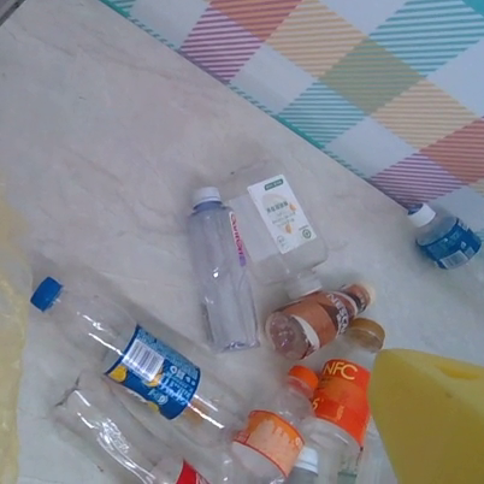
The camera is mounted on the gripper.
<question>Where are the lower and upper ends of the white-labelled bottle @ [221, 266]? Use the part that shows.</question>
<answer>[236, 349] and [207, 187]</answer>
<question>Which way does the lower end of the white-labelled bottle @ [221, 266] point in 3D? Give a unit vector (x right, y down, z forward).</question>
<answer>[0.18, 0.97, -0.18]</answer>
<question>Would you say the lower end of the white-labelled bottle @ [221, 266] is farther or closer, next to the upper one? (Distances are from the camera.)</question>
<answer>closer</answer>
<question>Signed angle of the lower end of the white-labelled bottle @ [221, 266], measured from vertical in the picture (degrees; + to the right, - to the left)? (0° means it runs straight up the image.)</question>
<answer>10</answer>
